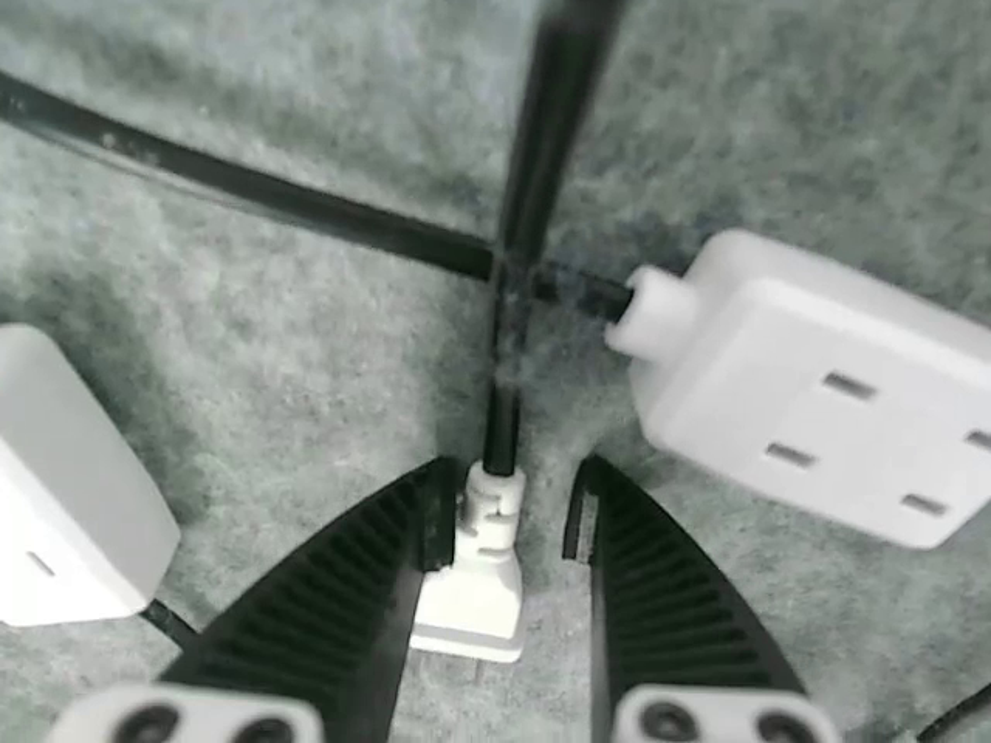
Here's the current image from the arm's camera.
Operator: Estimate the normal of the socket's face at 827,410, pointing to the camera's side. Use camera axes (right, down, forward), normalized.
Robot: [-0.07, 0.56, -0.82]
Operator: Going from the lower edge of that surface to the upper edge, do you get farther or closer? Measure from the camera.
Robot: Closer.
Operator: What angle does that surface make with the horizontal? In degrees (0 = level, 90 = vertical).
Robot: 2°.
